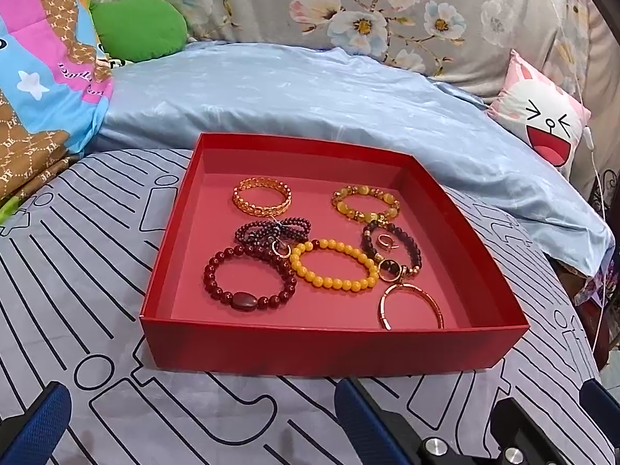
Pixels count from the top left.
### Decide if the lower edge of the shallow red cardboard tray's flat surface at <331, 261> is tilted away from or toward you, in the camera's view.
Toward.

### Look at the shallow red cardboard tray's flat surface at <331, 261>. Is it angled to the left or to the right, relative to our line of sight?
Right.

